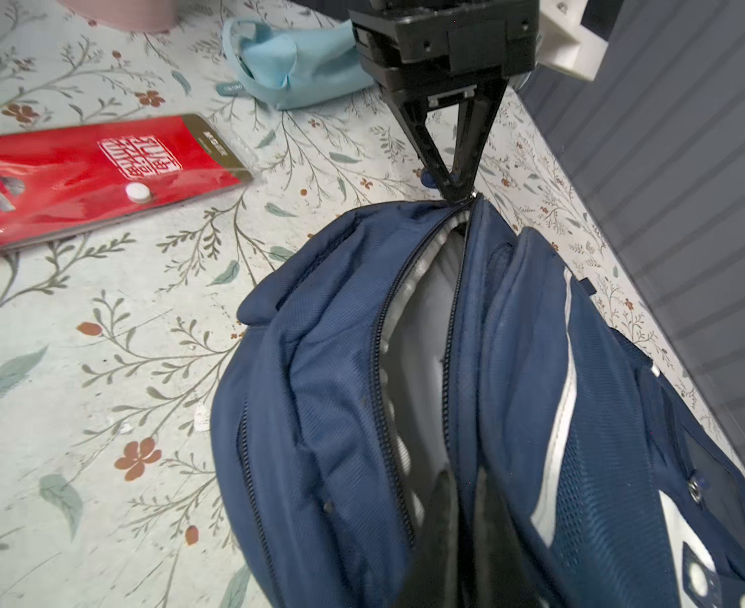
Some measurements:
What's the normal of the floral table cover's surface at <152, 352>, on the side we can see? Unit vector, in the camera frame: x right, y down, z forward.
[0.27, -0.50, -0.82]
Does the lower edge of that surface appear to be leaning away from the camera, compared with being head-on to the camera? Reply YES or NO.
NO
